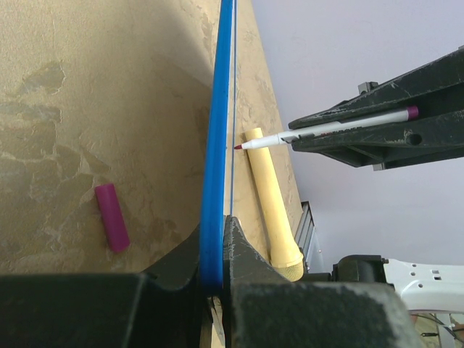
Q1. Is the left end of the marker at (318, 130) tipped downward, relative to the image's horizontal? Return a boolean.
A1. true

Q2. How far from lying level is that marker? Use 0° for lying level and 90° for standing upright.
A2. 77 degrees

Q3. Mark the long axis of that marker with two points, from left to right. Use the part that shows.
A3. (234, 148) and (418, 110)

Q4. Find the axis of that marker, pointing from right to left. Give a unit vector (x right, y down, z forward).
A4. [-0.96, 0.18, 0.20]

